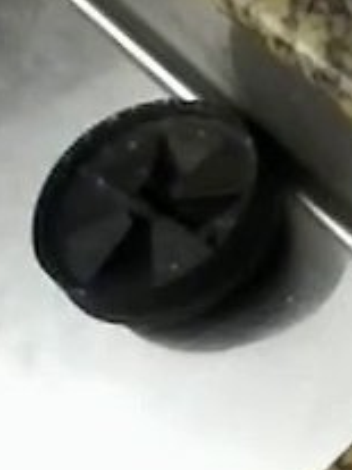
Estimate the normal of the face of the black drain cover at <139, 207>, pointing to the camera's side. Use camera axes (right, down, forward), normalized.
x=-0.41, y=-0.47, z=-0.79
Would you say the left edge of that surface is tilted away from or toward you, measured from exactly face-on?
away from me
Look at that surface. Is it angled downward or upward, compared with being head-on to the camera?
upward
